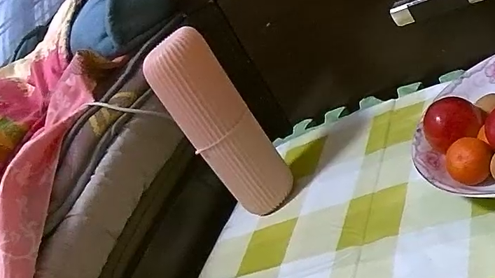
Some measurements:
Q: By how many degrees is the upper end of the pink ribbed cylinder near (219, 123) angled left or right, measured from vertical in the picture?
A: 33 degrees left
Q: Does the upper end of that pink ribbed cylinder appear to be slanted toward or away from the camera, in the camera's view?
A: Toward the camera
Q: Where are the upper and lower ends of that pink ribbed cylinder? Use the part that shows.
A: (167, 36) and (276, 208)
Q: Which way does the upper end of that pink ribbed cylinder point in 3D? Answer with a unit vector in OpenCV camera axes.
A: (-0.53, -0.76, -0.36)
